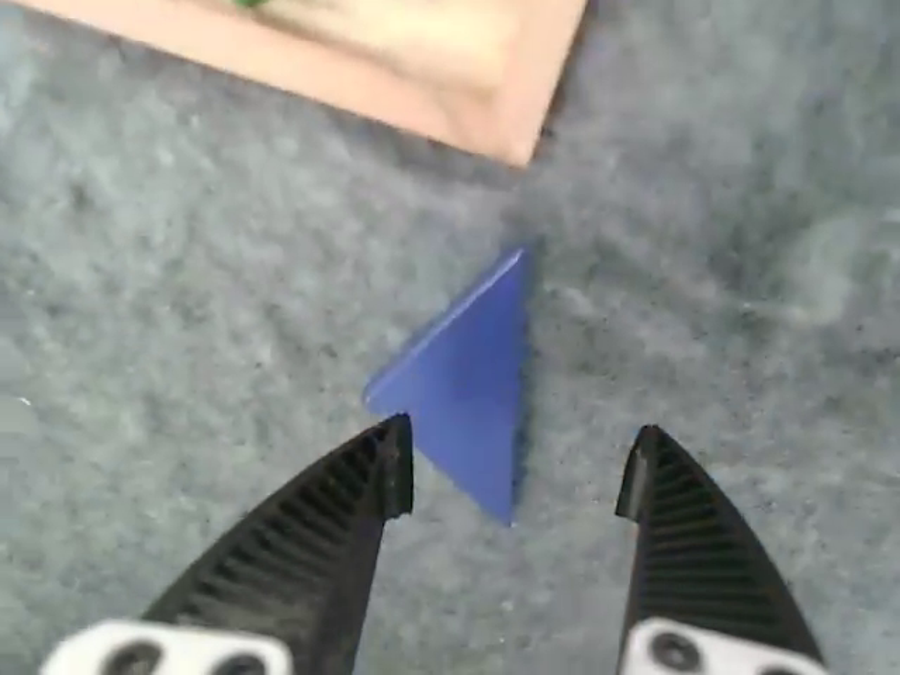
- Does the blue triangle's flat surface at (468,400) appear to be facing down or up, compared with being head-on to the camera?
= down
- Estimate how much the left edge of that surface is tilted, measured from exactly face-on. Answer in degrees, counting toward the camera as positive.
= -2
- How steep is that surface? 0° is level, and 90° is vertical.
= 4 deg
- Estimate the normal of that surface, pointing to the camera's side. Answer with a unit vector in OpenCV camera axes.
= (-0.05, 0.38, -0.92)
